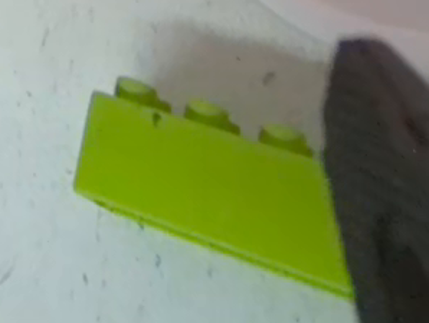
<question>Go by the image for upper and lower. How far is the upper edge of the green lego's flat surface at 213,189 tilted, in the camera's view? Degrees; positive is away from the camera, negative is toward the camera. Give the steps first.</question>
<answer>Normal (right, down, forward): (-0.17, -0.12, -0.98)
Result: 6</answer>
